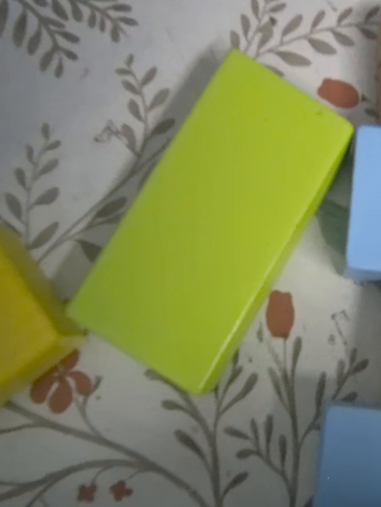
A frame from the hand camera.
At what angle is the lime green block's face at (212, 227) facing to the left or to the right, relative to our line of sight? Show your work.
Normal (right, down, forward): x=-0.21, y=-0.17, z=-0.96
Result: Left by 10°

